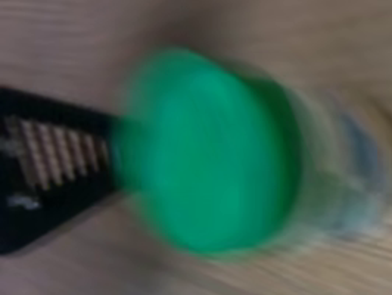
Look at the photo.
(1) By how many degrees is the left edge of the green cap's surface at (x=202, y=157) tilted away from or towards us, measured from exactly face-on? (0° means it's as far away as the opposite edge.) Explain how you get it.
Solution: Normal (right, down, forward): [-0.77, -0.04, -0.64]
Result: 50 deg away from us
